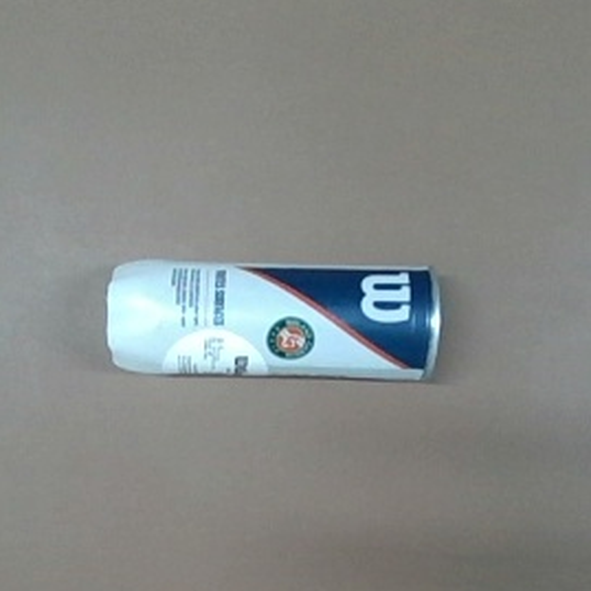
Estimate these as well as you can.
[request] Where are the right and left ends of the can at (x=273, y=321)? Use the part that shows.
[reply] (x=440, y=329) and (x=108, y=313)
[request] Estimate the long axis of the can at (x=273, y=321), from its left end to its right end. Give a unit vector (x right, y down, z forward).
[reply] [1.00, 0.05, -0.01]
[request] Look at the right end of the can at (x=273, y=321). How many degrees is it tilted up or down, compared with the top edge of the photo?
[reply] 3 degrees down
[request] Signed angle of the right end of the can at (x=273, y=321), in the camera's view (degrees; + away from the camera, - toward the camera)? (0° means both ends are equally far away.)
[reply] -2
